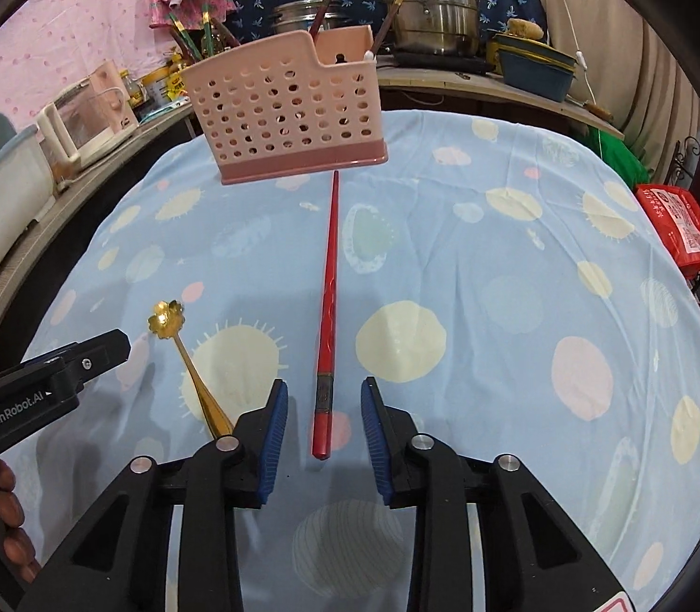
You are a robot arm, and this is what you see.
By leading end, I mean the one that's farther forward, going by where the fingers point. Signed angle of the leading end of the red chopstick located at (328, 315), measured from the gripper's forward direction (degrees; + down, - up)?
-40
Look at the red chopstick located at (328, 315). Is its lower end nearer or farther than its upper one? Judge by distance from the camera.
nearer
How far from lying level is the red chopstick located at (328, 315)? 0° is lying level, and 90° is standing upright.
1°
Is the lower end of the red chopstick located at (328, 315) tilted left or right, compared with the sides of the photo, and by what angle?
left by 3°
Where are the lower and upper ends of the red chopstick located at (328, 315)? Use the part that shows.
(320, 460) and (336, 170)
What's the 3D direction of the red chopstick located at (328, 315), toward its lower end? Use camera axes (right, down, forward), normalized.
(0.00, 0.79, -0.61)
